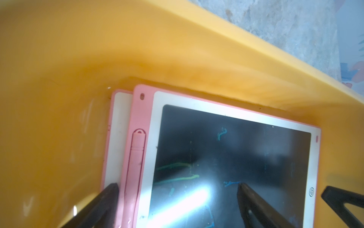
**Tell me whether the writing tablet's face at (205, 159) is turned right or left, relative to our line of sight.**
right

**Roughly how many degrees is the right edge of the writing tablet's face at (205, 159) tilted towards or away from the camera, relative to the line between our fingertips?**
away by 19°

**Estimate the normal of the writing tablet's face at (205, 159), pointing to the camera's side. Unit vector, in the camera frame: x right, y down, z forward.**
x=0.34, y=0.02, z=-0.94

